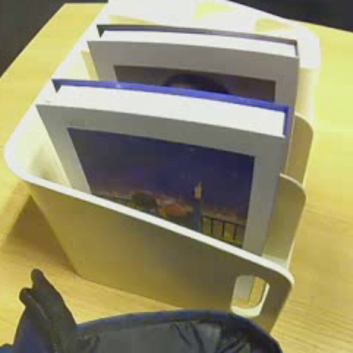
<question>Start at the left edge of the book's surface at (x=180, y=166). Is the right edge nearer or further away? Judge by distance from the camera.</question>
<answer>nearer</answer>
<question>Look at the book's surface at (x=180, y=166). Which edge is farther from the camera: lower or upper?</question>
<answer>lower</answer>
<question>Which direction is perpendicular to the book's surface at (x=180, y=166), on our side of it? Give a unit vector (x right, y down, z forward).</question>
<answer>x=-0.30, y=0.72, z=-0.62</answer>
